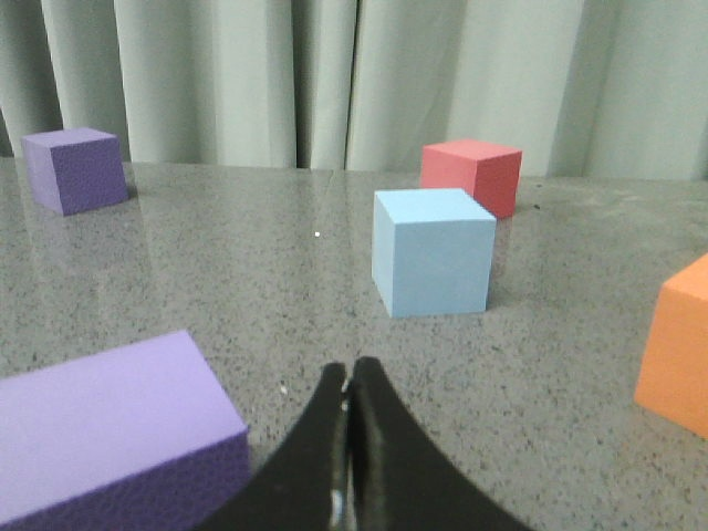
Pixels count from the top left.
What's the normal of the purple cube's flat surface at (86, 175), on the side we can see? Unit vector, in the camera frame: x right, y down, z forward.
[0.78, 0.25, -0.57]

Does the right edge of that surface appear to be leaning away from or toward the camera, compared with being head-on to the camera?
Away

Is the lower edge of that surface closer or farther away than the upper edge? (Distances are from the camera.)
Farther away

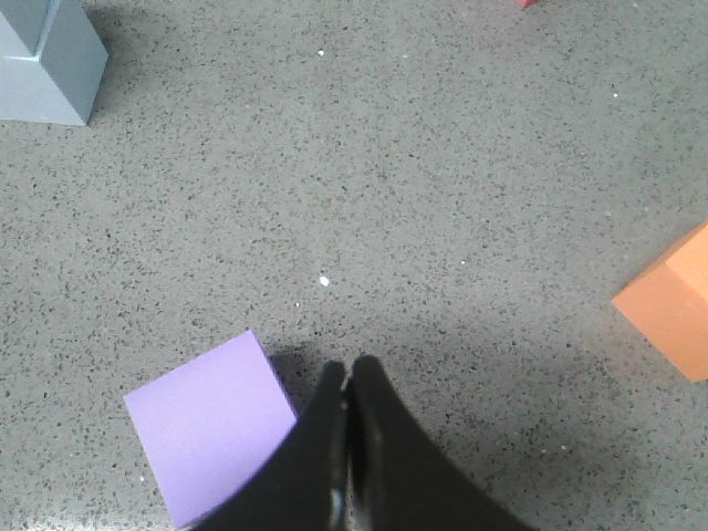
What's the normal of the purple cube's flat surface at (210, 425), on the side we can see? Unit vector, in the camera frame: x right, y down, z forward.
[0.02, -0.34, -0.94]

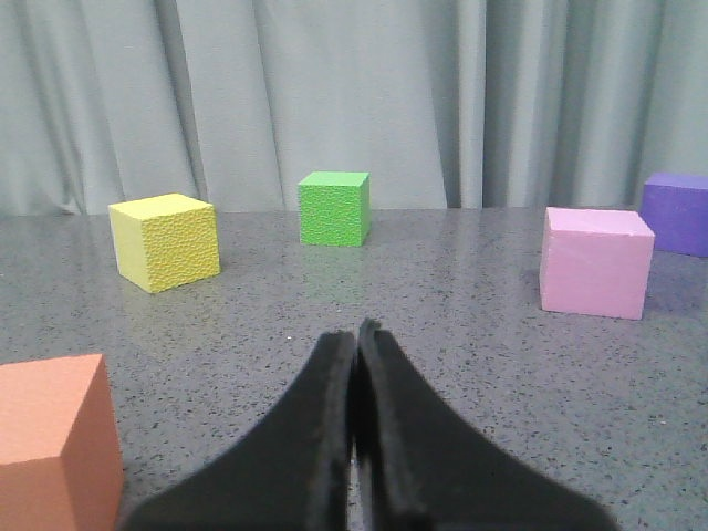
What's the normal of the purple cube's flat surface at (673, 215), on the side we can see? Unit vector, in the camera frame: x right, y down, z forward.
[-0.58, 0.30, -0.76]

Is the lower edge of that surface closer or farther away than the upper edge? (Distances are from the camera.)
Farther away

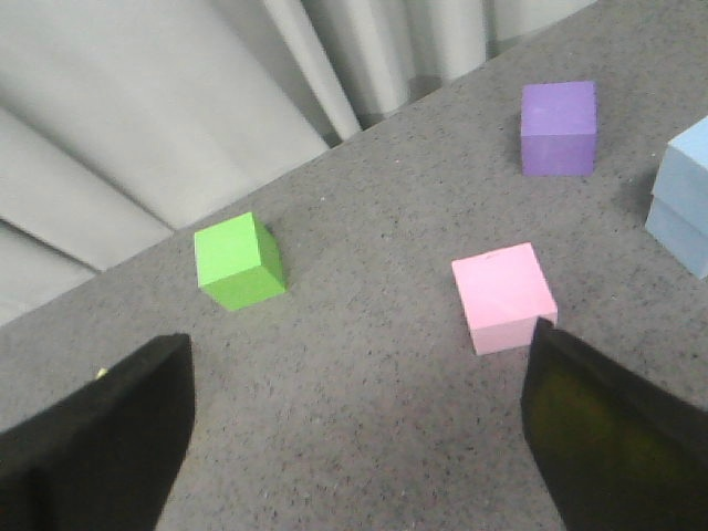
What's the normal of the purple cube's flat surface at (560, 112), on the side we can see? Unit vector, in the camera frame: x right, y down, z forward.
[-0.27, -0.44, -0.86]

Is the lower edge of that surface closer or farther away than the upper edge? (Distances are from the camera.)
Closer

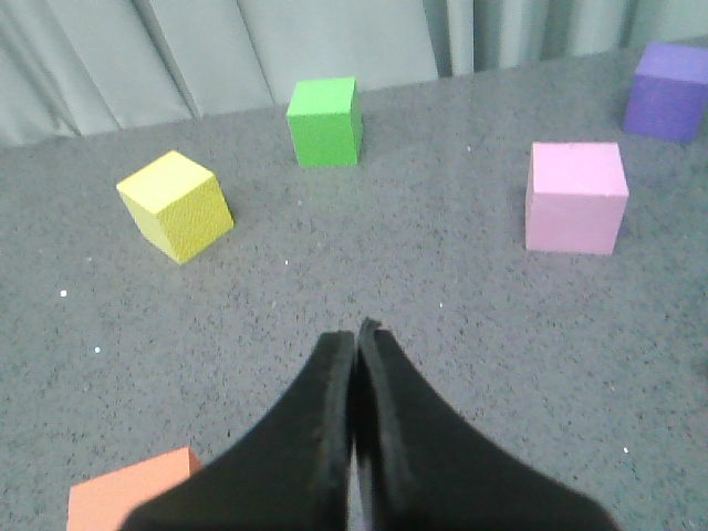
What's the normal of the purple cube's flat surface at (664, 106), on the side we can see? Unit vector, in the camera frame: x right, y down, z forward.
[-0.52, 0.67, -0.52]

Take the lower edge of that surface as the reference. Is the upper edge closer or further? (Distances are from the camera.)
Closer

